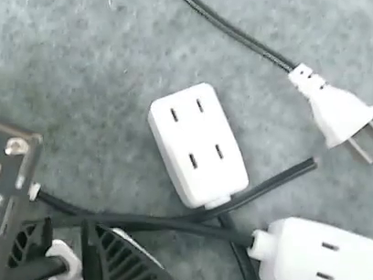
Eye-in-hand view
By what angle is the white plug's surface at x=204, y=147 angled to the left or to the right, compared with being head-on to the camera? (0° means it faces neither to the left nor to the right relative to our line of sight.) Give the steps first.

Normal (right, down, forward): x=0.14, y=-0.23, z=-0.96
Result: Right by 11 degrees.

